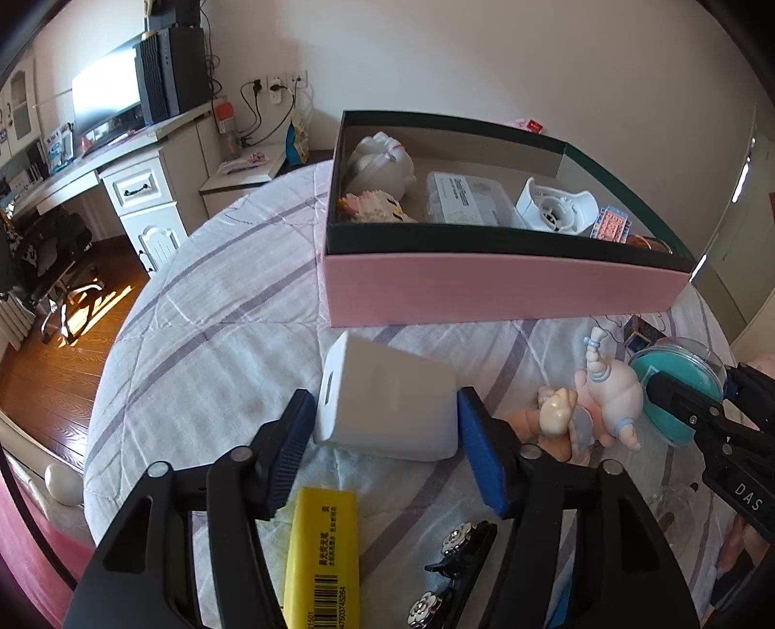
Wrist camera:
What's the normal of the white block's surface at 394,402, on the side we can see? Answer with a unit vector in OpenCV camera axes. (0.48, -0.43, -0.77)
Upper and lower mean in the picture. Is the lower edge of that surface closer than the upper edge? Yes.
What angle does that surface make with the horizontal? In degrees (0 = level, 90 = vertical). 26 degrees.
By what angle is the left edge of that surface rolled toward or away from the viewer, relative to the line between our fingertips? Toward by 26 degrees.
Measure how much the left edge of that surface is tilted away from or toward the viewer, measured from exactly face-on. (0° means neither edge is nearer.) Toward by 30 degrees.
